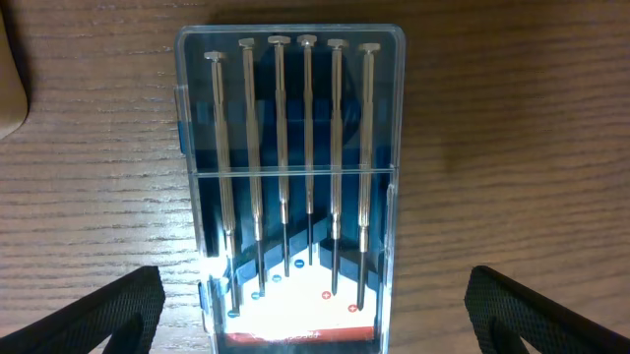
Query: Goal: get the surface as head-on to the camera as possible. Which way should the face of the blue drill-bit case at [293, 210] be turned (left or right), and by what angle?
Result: 0 degrees
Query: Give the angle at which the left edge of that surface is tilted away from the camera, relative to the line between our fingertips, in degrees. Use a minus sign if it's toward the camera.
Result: -4
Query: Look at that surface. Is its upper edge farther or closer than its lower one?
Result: Closer
